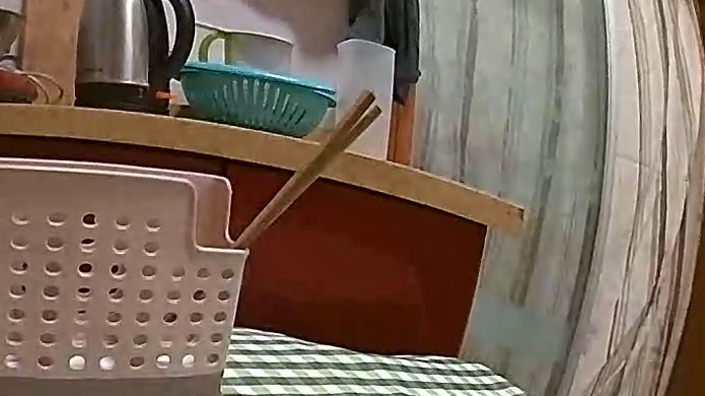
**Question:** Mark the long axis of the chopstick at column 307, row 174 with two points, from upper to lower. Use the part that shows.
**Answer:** column 376, row 99 and column 236, row 249

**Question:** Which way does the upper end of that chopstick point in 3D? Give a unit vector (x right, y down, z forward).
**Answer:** x=0.72, y=-0.70, z=0.01

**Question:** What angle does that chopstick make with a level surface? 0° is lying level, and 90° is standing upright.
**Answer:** 55 degrees

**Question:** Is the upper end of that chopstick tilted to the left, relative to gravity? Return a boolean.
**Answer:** false

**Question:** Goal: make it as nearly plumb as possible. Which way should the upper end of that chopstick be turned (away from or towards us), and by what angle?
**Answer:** 0 degrees

